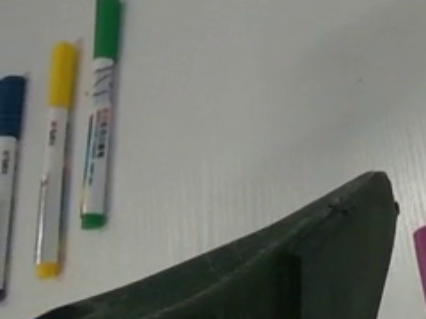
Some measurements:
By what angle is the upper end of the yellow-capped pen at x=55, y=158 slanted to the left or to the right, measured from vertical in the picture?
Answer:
4° to the right.
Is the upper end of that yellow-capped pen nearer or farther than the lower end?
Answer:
Farther.
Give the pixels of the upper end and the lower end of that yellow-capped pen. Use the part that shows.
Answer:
x=64, y=42 and x=46, y=276
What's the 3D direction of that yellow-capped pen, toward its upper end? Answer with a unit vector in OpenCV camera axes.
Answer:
x=-0.01, y=-0.95, z=0.30
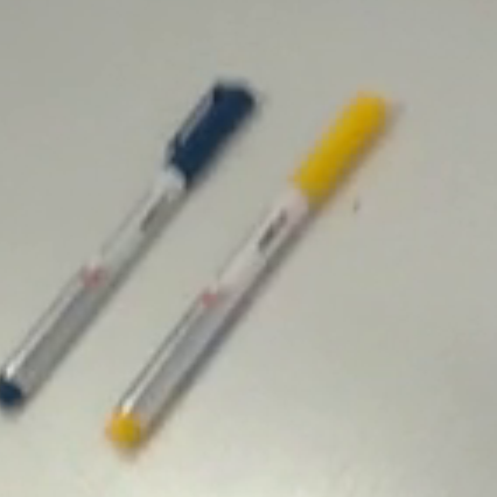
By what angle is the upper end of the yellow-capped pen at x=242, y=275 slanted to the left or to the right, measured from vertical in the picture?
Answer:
38° to the right.
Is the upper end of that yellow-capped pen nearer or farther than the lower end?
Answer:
Farther.
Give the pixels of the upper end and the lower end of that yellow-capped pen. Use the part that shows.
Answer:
x=379, y=97 and x=113, y=443
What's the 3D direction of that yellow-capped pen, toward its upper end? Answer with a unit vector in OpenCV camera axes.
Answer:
x=0.55, y=-0.73, z=0.40
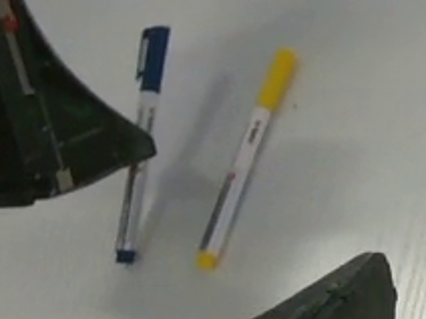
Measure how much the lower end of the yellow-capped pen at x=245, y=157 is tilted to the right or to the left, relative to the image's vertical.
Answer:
22° to the left.
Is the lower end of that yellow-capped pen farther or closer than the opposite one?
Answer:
Closer.
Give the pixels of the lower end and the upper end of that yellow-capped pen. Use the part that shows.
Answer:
x=201, y=268 and x=289, y=49
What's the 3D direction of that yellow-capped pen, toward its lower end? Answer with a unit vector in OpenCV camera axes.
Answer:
x=-0.34, y=0.89, z=-0.31
